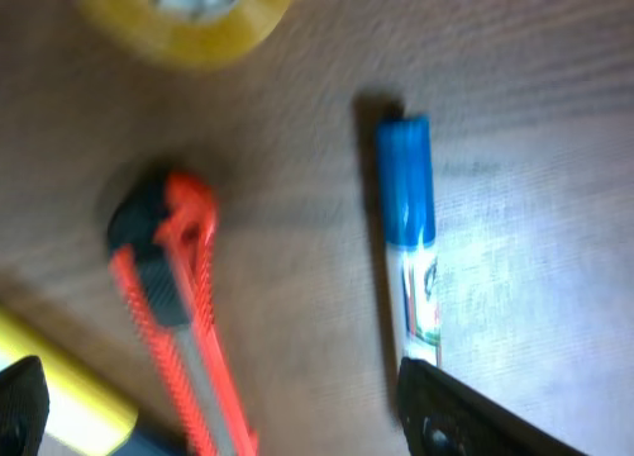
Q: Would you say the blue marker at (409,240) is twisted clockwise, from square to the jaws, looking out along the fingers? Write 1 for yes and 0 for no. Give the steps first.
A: Ends: upper (400,118); lower (418,366)
Axis, lower to upper (right, down, forward): [-0.15, -0.89, -0.44]
Fingers: [-0.19, -0.42, 0.89]
Result: 0
